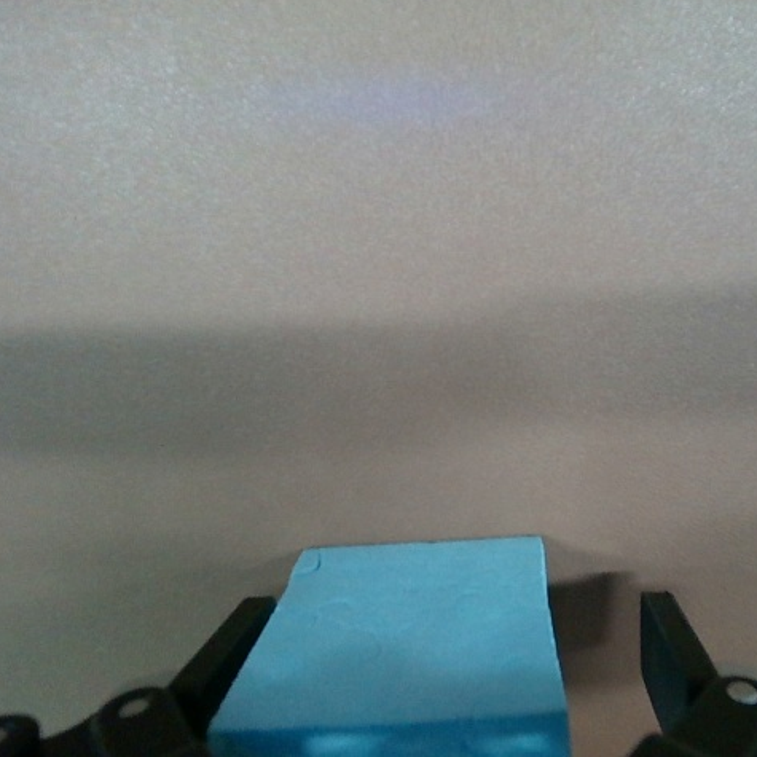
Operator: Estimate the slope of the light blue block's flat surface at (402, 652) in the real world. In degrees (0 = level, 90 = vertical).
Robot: 89°
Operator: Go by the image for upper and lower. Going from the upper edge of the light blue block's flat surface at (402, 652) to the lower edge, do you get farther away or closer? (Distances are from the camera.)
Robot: Closer
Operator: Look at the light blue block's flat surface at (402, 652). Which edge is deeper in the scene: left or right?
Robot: The left edge
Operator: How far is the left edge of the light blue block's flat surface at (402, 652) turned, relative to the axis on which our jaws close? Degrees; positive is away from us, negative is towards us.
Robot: 2
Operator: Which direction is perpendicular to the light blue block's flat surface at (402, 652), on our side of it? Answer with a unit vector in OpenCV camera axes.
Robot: (-0.09, -0.97, -0.25)
